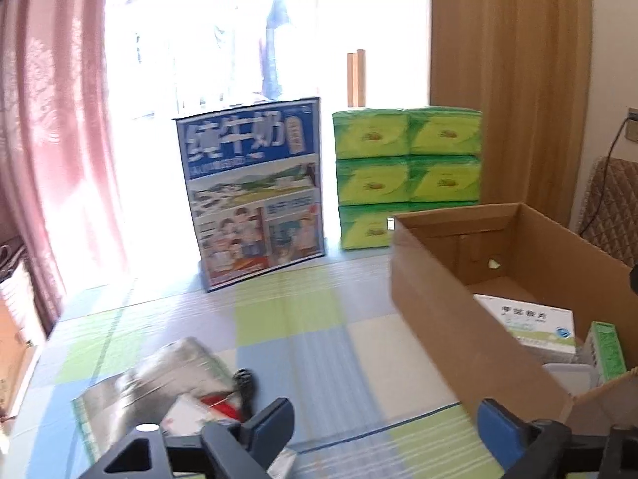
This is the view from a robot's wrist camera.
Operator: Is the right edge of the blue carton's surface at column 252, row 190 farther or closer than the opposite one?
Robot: Farther
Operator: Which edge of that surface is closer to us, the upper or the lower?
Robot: Upper
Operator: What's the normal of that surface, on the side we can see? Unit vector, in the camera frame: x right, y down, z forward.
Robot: x=0.43, y=0.33, z=-0.84
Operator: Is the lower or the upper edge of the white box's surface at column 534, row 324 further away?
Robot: Upper
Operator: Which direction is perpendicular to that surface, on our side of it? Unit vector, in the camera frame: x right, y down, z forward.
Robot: x=-0.16, y=-0.86, z=-0.48
